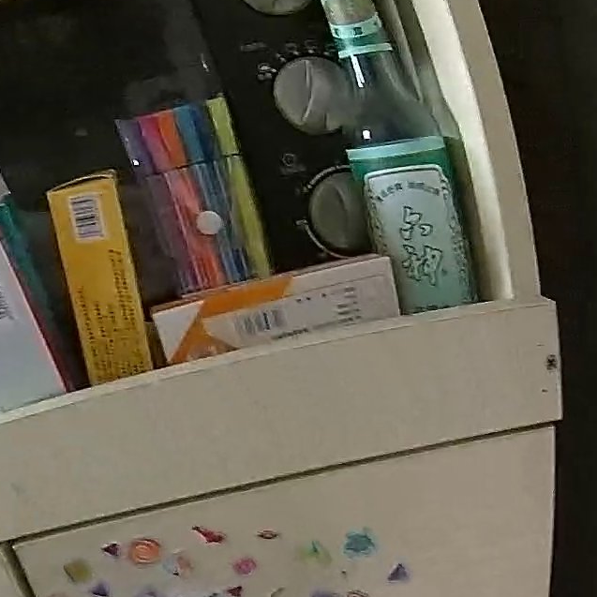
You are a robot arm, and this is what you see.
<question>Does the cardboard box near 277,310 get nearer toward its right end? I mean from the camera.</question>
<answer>No</answer>
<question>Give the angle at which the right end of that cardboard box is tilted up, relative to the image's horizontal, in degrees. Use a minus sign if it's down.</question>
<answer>12</answer>
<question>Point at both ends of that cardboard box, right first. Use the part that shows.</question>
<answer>396,288 and 158,337</answer>
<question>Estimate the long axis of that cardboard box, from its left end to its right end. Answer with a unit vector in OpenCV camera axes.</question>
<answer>x=0.95, y=-0.21, z=0.21</answer>
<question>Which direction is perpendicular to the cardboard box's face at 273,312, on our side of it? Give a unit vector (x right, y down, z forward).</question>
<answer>x=0.23, y=0.08, z=-0.97</answer>
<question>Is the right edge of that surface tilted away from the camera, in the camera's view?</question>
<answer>Yes</answer>
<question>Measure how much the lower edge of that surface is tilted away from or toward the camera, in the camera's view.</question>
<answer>Away by 6°</answer>
